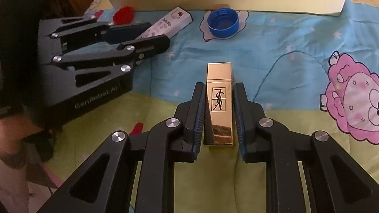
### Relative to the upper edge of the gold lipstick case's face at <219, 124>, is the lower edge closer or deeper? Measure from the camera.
Closer

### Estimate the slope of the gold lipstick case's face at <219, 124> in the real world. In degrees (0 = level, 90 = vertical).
7 degrees

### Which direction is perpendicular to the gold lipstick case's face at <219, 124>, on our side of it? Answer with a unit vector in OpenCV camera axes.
[-0.27, -0.24, -0.93]

